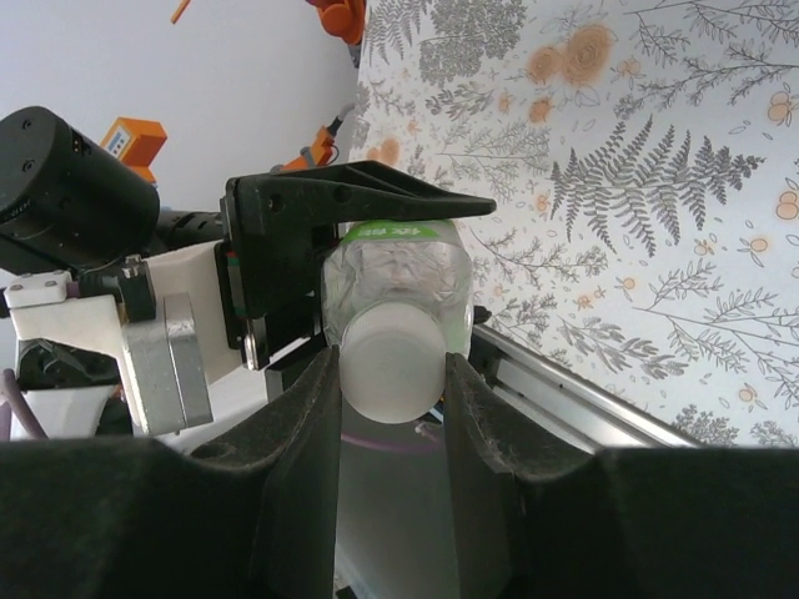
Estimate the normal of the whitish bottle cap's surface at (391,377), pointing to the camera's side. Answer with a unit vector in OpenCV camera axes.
(-0.02, 0.26, -0.97)

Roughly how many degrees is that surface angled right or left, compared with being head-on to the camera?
2 deg left.

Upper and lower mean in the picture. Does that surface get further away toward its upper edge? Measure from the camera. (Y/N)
N

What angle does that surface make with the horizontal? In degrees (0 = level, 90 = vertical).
54 deg.

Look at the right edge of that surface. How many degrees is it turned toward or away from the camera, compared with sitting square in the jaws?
1 deg toward the camera.

